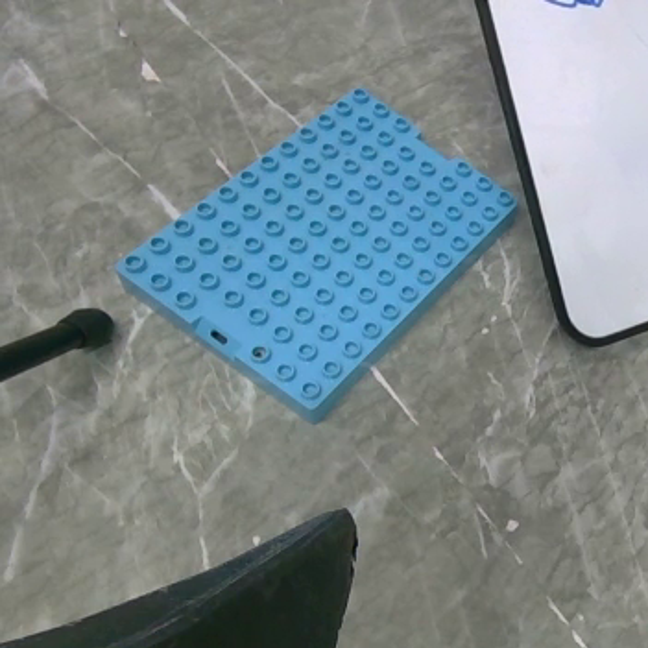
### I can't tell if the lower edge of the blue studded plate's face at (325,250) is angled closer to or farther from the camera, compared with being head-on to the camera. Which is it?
closer to the camera

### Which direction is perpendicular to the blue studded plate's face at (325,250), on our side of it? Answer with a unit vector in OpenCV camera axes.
x=-0.04, y=-0.52, z=-0.85

